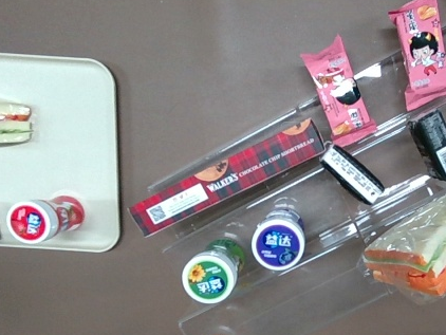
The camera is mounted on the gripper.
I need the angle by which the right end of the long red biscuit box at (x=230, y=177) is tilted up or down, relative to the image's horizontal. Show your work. Ends: right (x=318, y=132); left (x=137, y=225)
Result: 27° up
